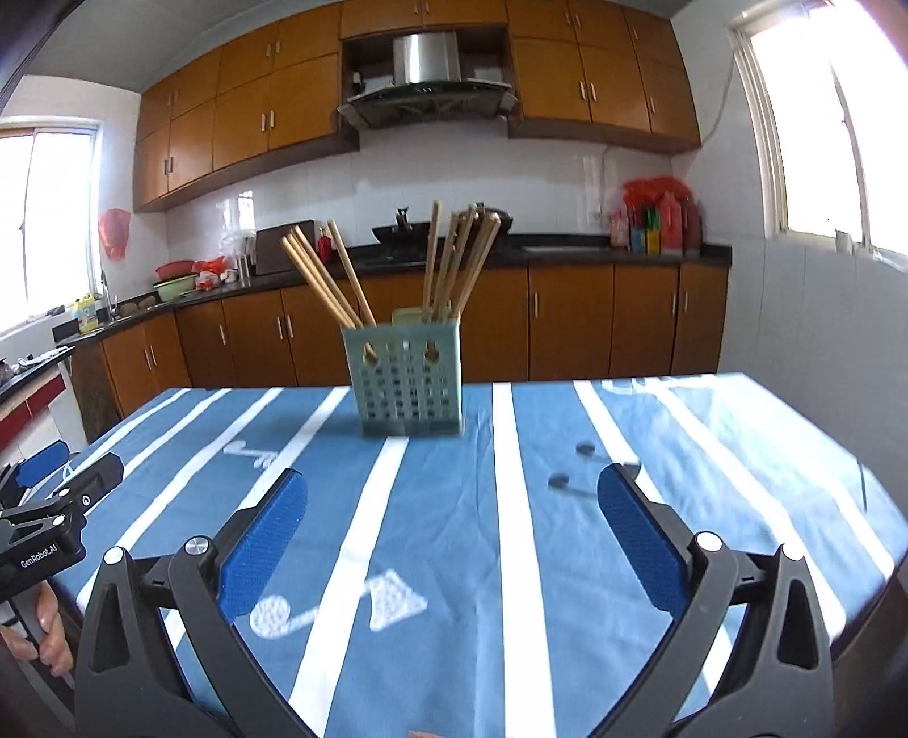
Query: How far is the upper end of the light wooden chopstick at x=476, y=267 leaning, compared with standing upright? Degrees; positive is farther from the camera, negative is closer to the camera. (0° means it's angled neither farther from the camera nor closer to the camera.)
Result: -21
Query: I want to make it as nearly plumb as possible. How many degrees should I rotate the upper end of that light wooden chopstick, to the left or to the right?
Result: Turn it 24 degrees to the left.
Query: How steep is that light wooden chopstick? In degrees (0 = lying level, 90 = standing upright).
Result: 60 degrees.
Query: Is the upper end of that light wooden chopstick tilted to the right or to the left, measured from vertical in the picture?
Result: To the right.
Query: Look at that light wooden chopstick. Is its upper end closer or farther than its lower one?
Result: Closer.
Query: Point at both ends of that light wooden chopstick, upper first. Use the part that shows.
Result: x=498, y=214 and x=454, y=320
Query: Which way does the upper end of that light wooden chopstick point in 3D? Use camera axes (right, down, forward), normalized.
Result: [0.32, -0.70, -0.64]
